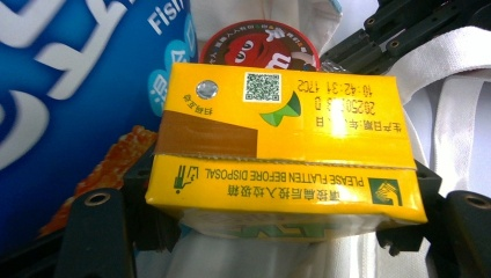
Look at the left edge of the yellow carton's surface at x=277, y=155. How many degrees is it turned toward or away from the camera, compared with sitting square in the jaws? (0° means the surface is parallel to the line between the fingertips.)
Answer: 1° toward the camera
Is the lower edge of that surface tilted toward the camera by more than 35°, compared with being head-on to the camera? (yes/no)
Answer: No
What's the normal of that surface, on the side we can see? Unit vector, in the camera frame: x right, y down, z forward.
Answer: [0.02, -0.37, -0.93]
